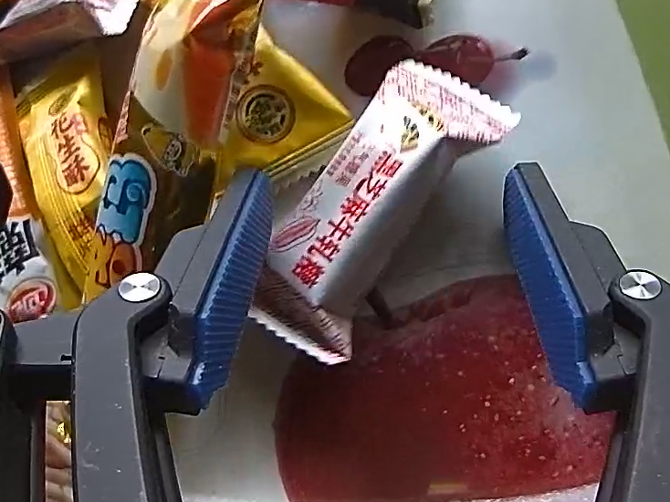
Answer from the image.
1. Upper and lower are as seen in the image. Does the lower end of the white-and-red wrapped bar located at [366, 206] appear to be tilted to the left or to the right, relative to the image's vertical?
left
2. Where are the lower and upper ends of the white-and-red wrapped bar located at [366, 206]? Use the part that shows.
[275, 336] and [453, 73]
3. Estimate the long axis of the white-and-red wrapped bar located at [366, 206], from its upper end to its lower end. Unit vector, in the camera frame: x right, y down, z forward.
[-0.56, 0.83, 0.07]
